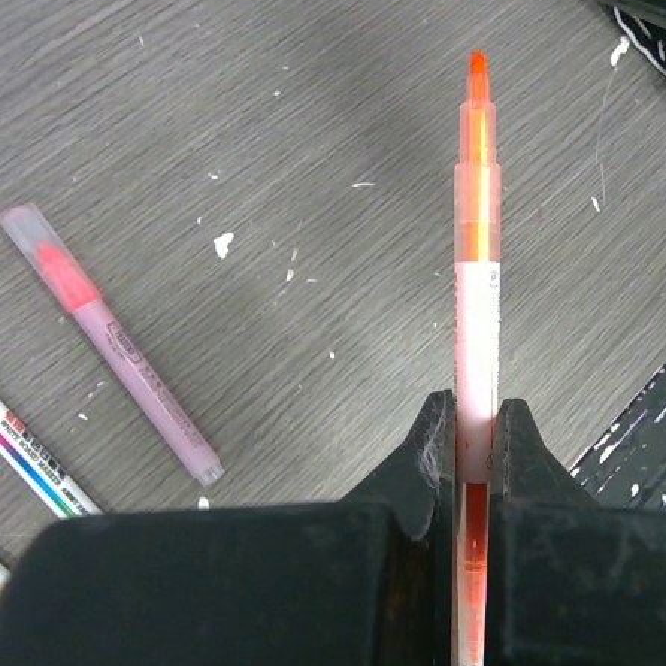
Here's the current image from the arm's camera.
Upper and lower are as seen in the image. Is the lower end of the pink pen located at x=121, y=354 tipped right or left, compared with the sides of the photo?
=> right
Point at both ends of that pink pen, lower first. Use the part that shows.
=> x=215, y=480 and x=13, y=209
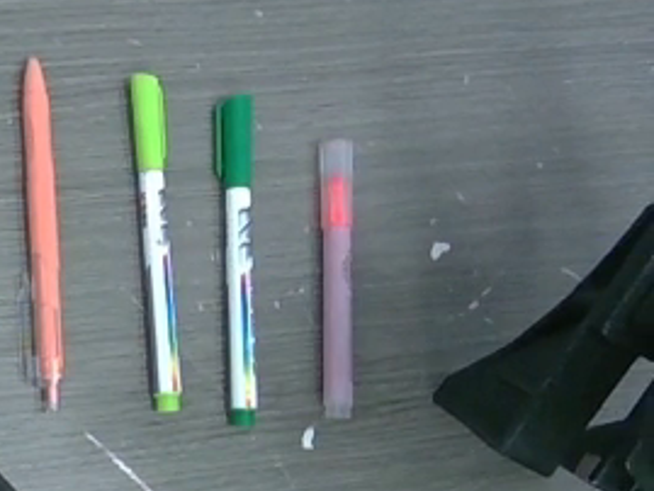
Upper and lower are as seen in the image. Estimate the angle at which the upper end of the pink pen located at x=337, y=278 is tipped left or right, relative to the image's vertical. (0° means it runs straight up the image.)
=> 0°
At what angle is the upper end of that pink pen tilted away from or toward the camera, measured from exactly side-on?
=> 11° away
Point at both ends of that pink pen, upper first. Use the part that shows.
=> x=337, y=139 and x=337, y=417
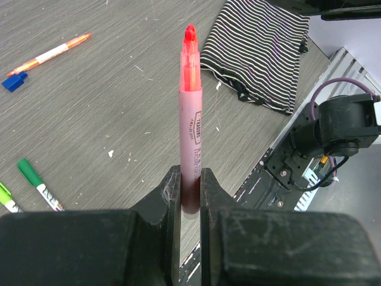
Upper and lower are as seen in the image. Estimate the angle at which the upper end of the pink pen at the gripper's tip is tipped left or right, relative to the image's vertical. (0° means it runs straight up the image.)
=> 0°
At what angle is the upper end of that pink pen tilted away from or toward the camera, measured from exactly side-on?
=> 27° toward
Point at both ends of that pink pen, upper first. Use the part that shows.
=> x=190, y=25 and x=191, y=214
